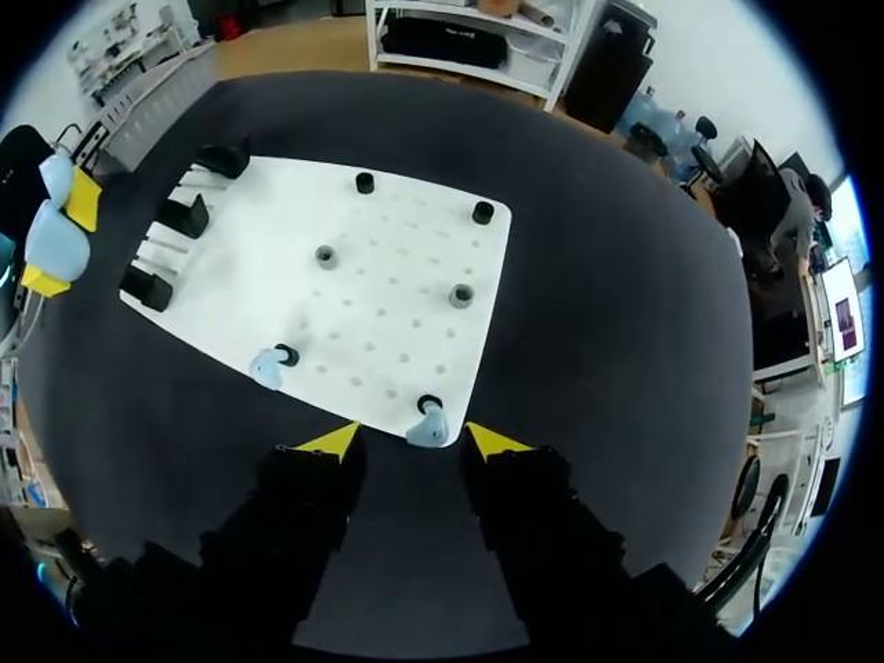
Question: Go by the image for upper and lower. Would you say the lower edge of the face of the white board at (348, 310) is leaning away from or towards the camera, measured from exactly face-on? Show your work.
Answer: Normal (right, down, forward): x=0.12, y=-0.23, z=-0.97
Result: towards the camera

